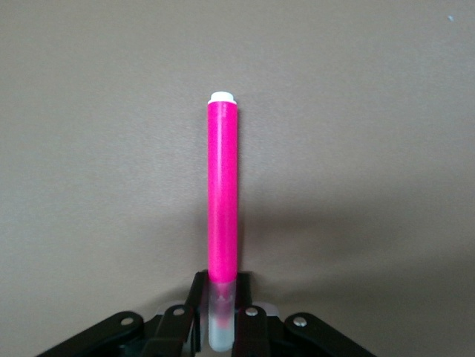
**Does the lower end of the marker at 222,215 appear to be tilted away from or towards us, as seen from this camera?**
Away from us

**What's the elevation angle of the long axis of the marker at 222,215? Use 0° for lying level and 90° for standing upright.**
3 deg

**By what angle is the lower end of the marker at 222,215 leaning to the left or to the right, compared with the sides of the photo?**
0 deg

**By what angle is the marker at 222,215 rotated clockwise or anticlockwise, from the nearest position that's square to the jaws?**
2 deg clockwise

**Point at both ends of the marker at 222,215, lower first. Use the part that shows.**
221,351 and 223,91

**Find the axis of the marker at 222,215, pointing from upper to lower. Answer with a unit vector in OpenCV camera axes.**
(-0.01, 1.00, 0.09)

